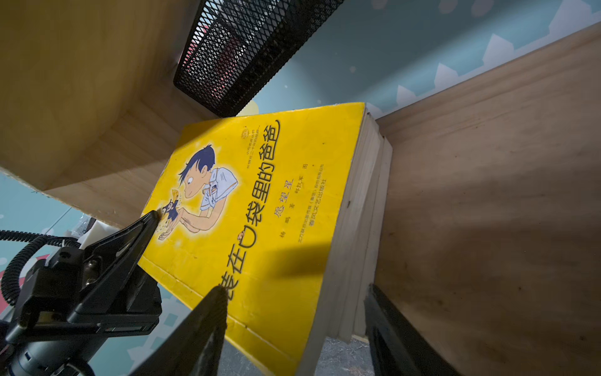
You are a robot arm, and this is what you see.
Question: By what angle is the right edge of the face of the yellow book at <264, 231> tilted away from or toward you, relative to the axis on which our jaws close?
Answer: toward by 31°

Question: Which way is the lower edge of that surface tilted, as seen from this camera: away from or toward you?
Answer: toward

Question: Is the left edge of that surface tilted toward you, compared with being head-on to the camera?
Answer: no

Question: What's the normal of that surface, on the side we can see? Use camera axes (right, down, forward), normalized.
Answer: [-0.48, -0.40, -0.78]

